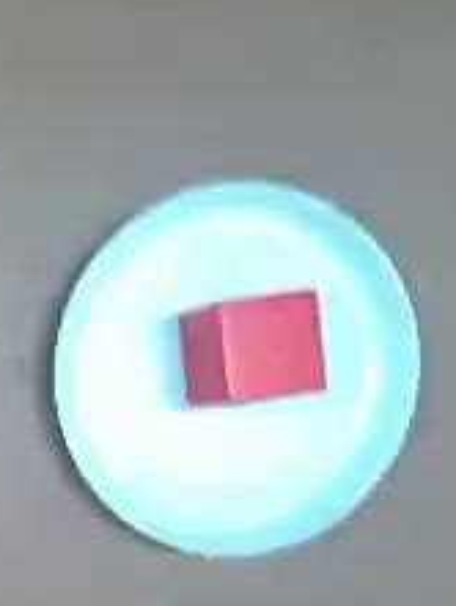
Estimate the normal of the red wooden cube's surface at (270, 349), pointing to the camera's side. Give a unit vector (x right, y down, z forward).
x=0.35, y=-0.12, z=-0.93
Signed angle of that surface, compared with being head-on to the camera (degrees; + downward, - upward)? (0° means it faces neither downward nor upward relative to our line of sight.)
-5
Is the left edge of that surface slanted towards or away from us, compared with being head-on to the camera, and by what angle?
23° towards
